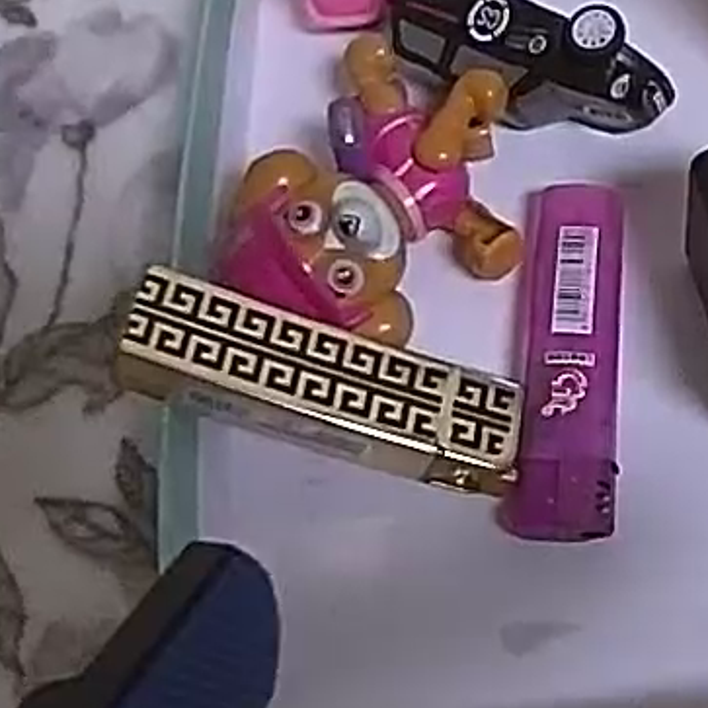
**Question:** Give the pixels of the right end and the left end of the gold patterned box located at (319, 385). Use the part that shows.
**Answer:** (523, 454) and (118, 311)

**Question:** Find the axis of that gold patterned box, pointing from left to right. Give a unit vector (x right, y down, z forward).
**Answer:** (0.94, 0.32, 0.08)

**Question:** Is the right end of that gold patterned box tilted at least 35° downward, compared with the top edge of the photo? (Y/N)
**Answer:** N

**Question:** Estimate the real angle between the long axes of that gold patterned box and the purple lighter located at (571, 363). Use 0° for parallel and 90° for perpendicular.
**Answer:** 82°

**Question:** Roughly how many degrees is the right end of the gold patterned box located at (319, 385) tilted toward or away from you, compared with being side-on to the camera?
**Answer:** 4° away from me

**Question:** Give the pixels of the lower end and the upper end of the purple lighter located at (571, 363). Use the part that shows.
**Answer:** (566, 543) and (578, 183)

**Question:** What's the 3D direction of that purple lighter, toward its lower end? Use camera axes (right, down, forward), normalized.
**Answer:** (-0.12, 0.89, -0.44)

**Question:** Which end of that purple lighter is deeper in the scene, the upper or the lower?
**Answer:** the upper end

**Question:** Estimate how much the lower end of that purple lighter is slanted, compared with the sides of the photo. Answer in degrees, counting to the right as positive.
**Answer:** -2

